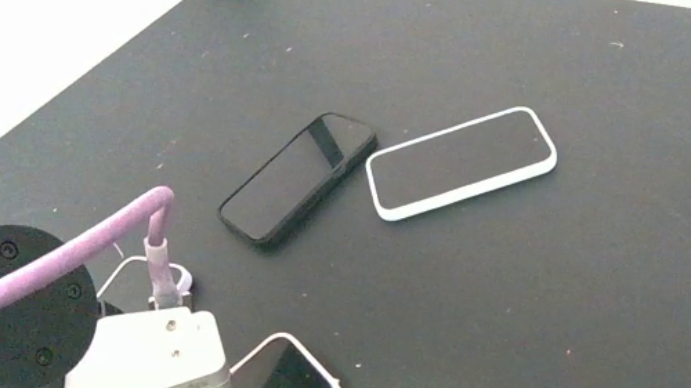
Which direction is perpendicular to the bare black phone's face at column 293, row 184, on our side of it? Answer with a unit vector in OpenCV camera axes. [-0.34, -0.66, -0.67]
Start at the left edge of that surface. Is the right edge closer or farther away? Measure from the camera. Closer
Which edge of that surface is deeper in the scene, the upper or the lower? Upper
